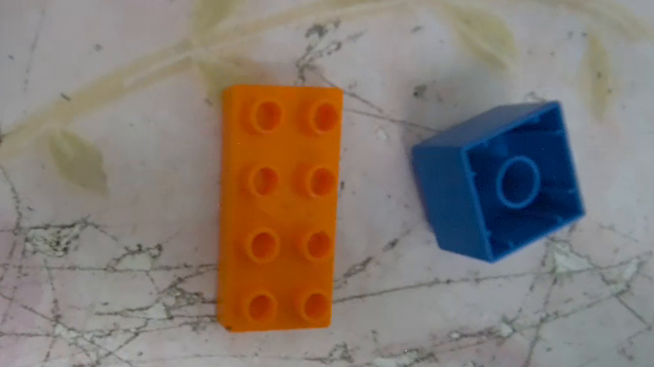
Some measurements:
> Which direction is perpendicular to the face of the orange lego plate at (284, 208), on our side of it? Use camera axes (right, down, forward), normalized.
[0.49, 0.04, -0.87]
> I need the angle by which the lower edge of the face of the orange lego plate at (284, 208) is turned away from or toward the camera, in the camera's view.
away from the camera by 5 degrees
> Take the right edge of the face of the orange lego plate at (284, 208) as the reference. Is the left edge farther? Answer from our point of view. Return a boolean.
false
